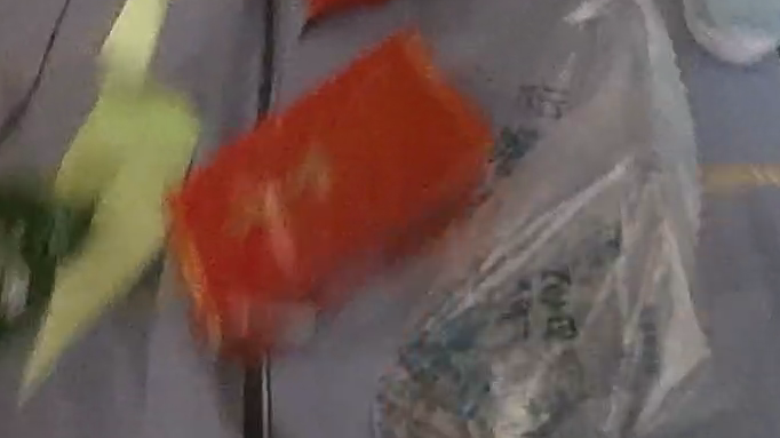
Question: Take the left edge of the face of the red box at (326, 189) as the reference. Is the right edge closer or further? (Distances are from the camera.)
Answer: Closer.

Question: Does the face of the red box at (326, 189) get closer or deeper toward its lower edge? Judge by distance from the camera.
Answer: Closer.

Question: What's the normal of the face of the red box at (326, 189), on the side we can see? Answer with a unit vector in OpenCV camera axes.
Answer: (-0.37, -0.44, -0.82)

